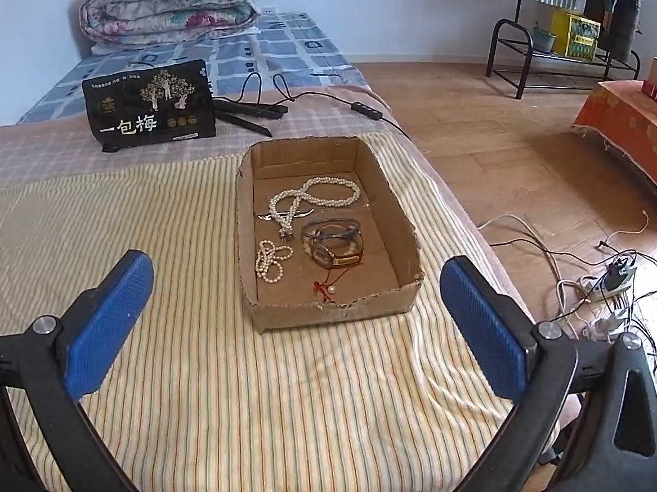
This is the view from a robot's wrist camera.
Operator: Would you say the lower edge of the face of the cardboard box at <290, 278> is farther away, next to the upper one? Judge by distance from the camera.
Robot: no
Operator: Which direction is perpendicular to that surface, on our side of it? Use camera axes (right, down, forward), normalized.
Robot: x=0.03, y=-0.64, z=-0.77
